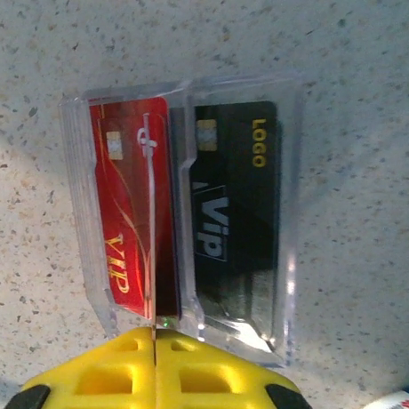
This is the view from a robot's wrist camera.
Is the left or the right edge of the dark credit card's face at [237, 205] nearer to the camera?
The right edge
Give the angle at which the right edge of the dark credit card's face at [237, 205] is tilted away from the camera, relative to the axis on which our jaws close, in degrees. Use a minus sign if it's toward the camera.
-31
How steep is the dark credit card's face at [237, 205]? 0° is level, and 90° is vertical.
34 deg
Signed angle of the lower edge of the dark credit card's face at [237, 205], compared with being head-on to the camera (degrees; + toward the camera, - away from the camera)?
-16
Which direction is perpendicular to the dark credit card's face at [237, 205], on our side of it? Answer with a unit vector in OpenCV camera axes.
(-0.40, 0.25, -0.88)
